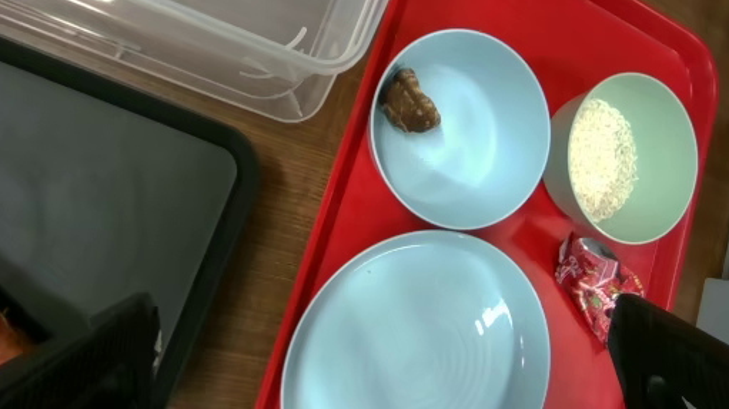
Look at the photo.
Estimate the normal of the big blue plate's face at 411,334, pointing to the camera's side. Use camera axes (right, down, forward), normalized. x=0.28, y=0.09, z=-0.96
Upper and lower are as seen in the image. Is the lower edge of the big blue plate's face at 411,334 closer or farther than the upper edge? farther
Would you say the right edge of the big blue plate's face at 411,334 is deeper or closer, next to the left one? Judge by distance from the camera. deeper
